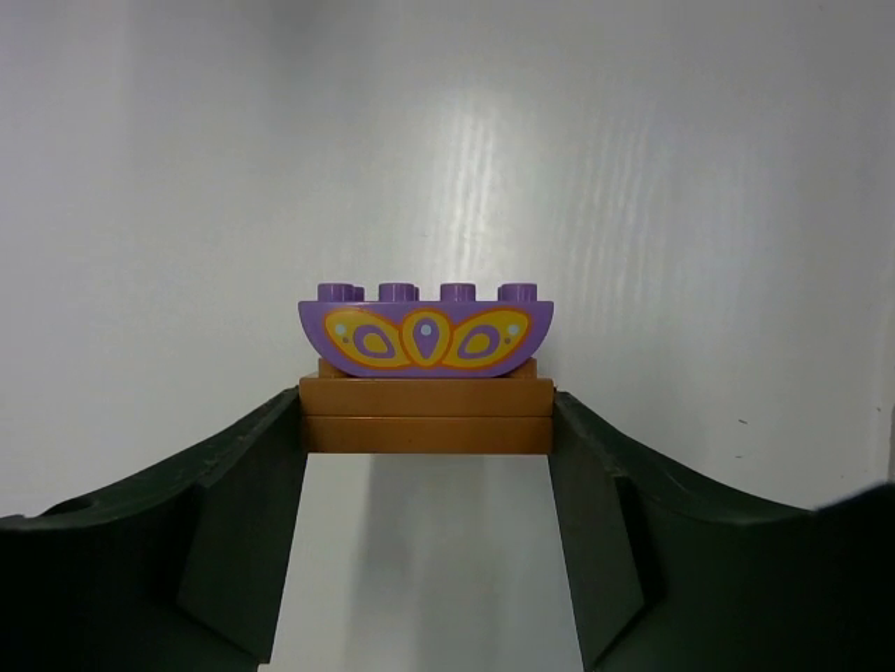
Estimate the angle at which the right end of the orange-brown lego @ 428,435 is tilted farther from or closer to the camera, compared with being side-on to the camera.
closer by 2°

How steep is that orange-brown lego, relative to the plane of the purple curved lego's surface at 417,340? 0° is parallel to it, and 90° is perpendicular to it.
0°

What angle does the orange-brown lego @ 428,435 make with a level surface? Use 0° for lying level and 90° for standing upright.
7°

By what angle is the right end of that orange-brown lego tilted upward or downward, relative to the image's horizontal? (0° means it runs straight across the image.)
0°

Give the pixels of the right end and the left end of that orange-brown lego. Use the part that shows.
552,434 and 302,436

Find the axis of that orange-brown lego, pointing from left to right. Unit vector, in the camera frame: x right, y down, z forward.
x=1.00, y=-0.01, z=0.00

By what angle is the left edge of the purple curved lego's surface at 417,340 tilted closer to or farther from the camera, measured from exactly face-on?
farther by 4°

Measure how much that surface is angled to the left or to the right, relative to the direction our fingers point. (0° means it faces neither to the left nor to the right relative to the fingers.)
0°

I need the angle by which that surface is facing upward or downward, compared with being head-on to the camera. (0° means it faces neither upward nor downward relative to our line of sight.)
down by 7°

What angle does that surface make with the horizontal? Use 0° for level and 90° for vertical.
10°

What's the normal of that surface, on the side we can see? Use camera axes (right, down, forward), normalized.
x=-0.01, y=0.10, z=-0.99

